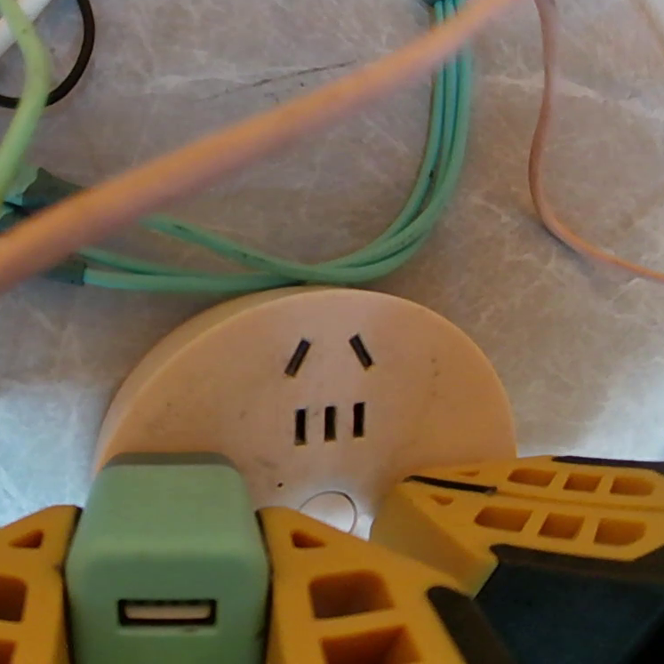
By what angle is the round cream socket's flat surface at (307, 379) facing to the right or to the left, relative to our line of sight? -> To the right by 15°
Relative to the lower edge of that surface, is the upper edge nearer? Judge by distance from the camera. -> Yes
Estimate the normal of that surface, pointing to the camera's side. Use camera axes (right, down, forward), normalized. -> [0.29, 0.13, -0.95]
